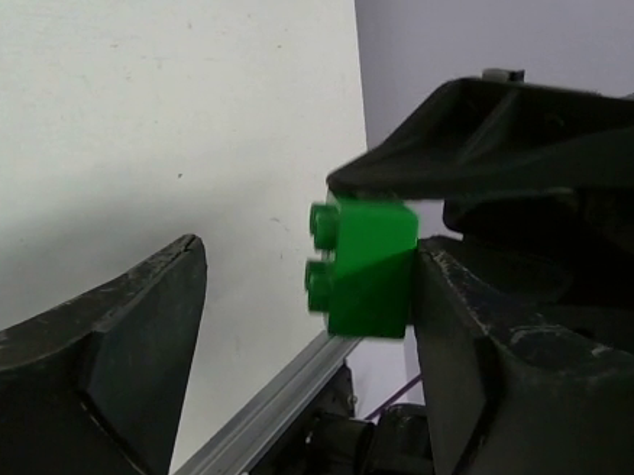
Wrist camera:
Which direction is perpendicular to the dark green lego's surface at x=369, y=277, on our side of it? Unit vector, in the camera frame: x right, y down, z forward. x=0.04, y=0.22, z=-0.97
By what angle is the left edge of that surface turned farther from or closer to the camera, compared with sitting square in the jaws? 4° closer to the camera.
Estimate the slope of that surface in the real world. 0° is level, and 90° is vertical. 61°.
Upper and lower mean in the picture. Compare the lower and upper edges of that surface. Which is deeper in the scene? The lower edge.
